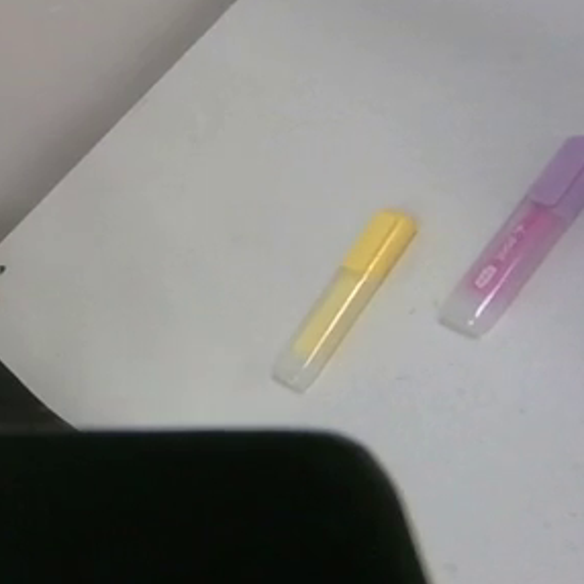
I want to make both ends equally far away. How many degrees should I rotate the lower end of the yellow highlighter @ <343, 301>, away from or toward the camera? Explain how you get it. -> Ends: lower <285, 386>; upper <402, 213>
Axis, upper to lower (right, down, forward): x=-0.54, y=0.84, z=-0.11
Result: turn it 8° away from the camera
